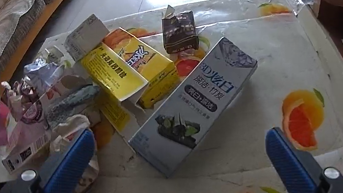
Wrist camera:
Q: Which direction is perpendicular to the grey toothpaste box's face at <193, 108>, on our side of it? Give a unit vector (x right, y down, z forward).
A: x=0.04, y=-0.33, z=-0.94
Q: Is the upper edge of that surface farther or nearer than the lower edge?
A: Farther
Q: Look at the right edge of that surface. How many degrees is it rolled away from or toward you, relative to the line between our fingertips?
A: Away by 4 deg
